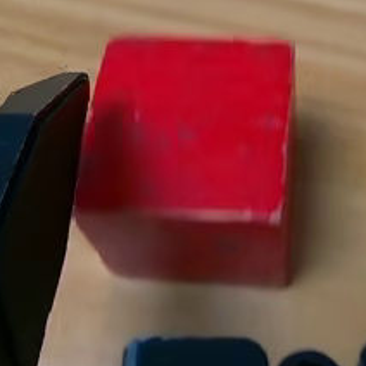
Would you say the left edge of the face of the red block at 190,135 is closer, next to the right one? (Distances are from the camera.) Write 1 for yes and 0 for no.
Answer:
0
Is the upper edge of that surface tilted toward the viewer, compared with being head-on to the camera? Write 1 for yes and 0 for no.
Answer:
0
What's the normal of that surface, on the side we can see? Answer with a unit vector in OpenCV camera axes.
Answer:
x=-0.17, y=-0.41, z=-0.90
